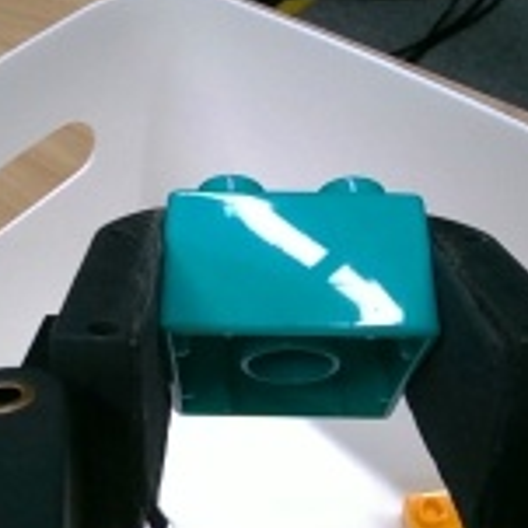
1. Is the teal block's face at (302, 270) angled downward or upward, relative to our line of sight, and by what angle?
up by 24 degrees
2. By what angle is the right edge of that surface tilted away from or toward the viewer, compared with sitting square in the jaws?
toward by 4 degrees
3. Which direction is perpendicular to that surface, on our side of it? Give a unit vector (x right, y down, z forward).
x=-0.02, y=-0.42, z=-0.91
